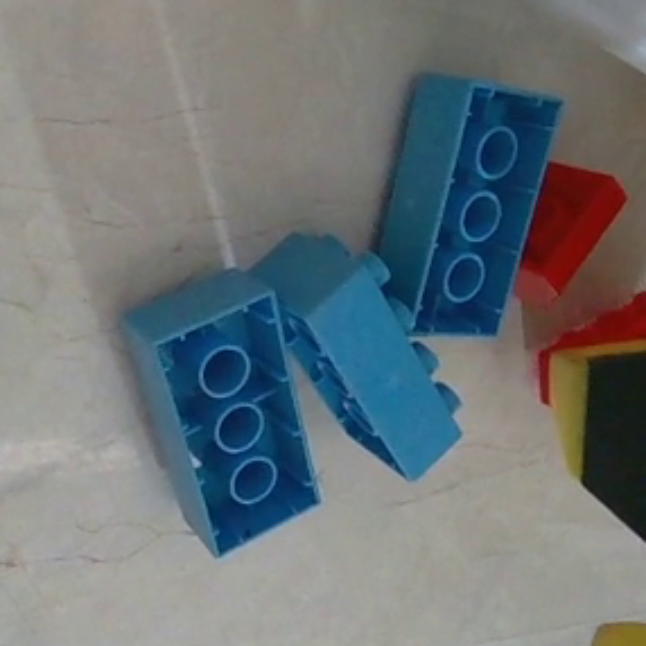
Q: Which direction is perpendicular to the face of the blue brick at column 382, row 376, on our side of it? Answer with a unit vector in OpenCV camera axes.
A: x=0.53, y=0.33, z=-0.78
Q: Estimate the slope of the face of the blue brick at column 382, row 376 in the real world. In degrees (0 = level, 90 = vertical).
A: 1 degree
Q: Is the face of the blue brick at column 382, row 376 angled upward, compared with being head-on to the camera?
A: no
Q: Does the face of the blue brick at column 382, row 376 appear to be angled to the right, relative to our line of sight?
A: yes
